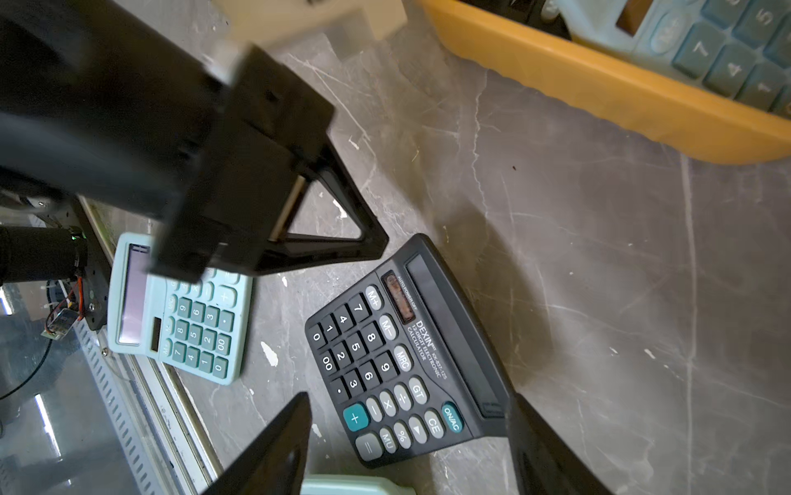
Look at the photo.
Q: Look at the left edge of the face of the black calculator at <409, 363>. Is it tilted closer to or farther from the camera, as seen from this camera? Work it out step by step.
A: Normal (right, down, forward): (-0.53, 0.07, -0.84)
Result: farther
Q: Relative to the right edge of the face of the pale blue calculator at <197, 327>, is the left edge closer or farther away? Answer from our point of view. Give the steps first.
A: Normal (right, down, forward): (-0.25, 0.00, -0.97)
Result: farther away
